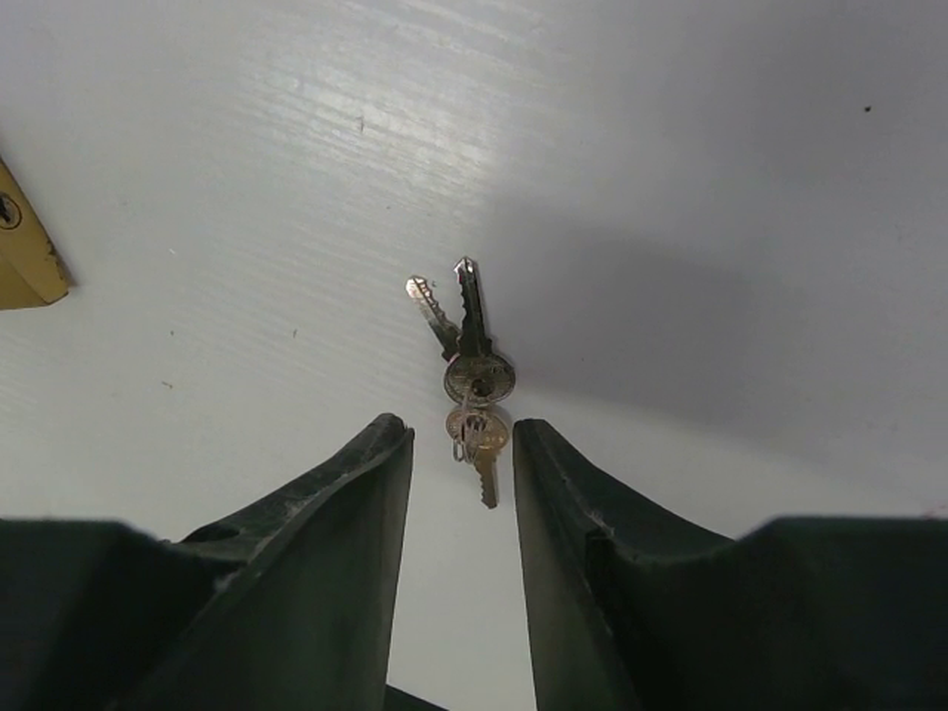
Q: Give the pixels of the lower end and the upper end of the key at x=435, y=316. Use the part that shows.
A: x=459, y=354 and x=411, y=278
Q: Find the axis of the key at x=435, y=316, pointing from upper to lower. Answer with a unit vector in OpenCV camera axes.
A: (0.50, 0.80, 0.32)
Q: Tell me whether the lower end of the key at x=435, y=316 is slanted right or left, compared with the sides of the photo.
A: right
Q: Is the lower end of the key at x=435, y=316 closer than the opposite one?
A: no
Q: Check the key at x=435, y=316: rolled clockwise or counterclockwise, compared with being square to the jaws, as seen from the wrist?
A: counterclockwise
